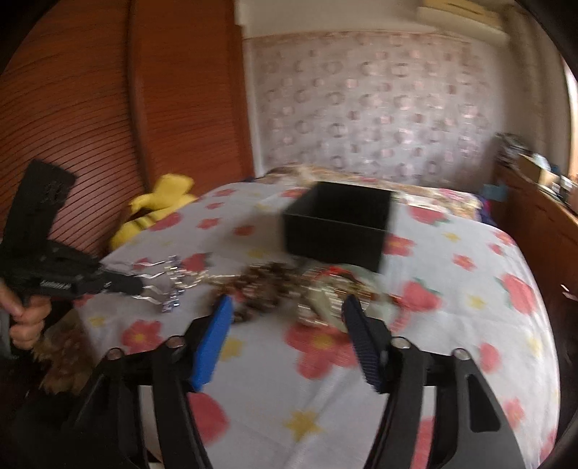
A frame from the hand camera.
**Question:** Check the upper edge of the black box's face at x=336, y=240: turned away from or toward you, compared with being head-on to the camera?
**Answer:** Toward.

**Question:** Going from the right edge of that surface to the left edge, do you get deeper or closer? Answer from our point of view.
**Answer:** Deeper.

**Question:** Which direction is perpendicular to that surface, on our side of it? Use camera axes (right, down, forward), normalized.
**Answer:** [-0.44, 0.49, -0.75]

